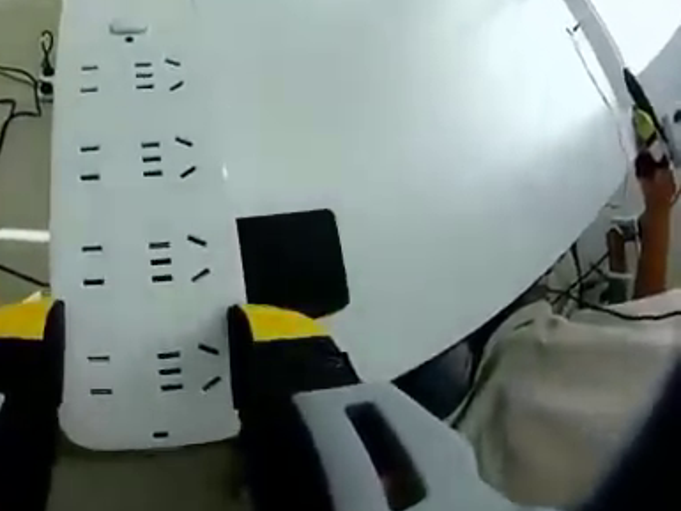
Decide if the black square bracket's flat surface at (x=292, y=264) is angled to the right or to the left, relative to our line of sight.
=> to the right
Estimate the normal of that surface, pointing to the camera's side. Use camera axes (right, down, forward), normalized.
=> (0.58, -0.19, -0.79)
